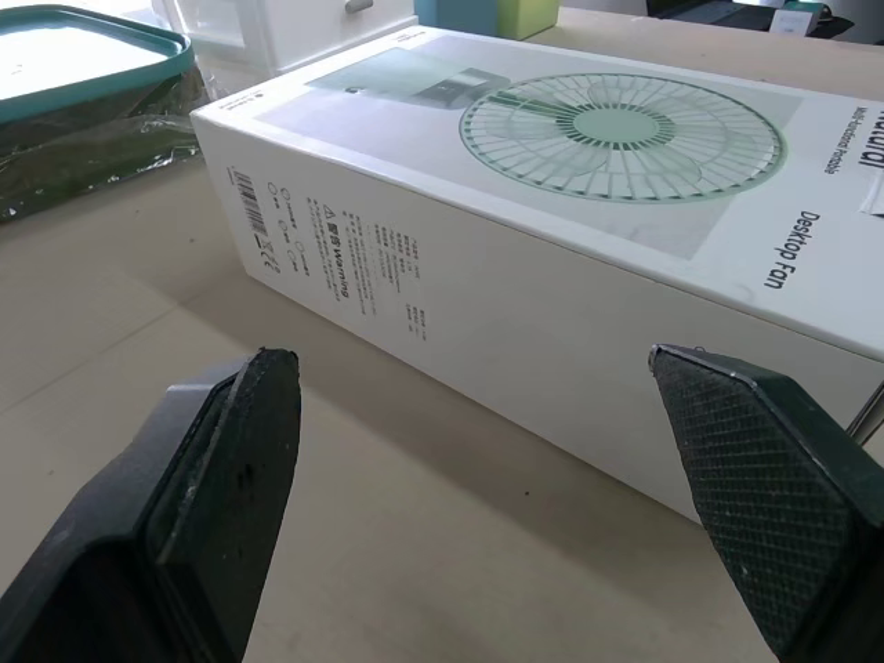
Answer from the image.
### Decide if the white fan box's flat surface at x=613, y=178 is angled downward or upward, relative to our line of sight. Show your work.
Normal (right, down, forward): [-0.04, -0.74, -0.67]
Result: Upward

